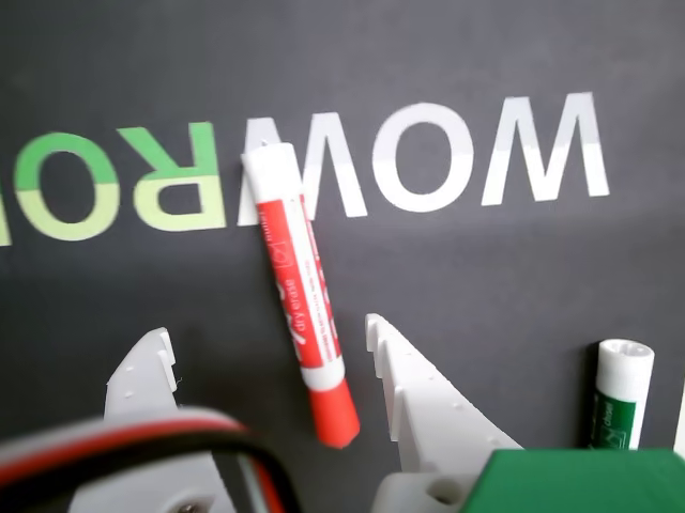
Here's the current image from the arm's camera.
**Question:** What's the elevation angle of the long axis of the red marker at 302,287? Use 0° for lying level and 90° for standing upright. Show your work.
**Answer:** Ends: lower 344,446; upper 264,144
Axis, upper to lower (right, down, forward): [0.23, 0.96, 0.13]
Up: [0.06, 0.14, -0.99]
Result: 1°

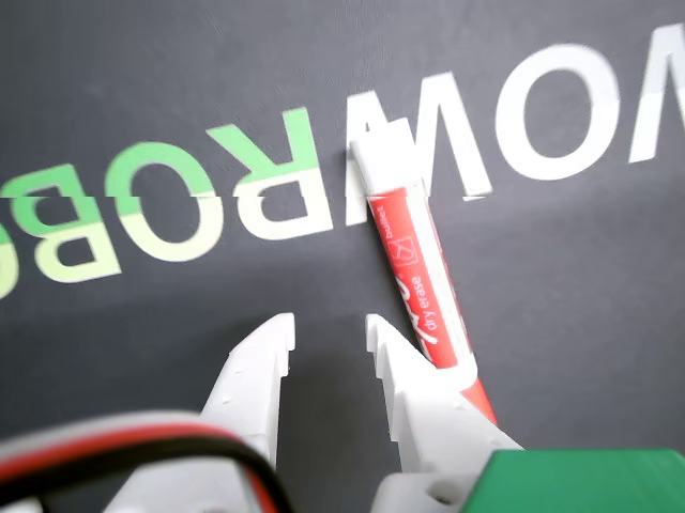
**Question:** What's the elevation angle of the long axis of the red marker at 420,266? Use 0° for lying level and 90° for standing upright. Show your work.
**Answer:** Ends: upper 372,130; lower 476,425
Axis, lower to upper (right, down, forward): [-0.36, -0.92, -0.17]
Up: [-0.01, 0.21, -0.98]
Result: 1°

